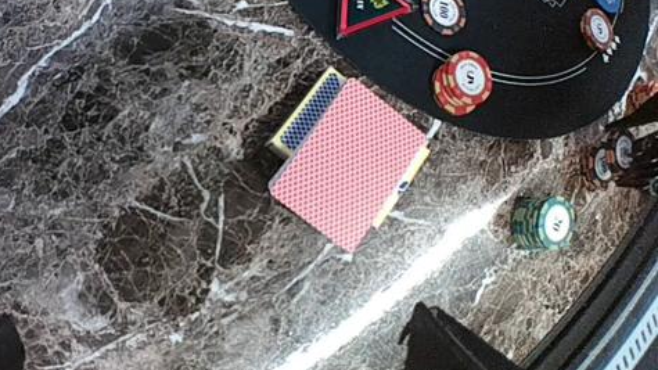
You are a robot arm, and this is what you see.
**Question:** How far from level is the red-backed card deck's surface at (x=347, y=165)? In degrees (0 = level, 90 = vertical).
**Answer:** 1°.

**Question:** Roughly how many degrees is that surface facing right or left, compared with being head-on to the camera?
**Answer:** 19° right.

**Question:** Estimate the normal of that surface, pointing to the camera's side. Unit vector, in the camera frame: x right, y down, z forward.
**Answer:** x=0.29, y=-0.02, z=-0.96

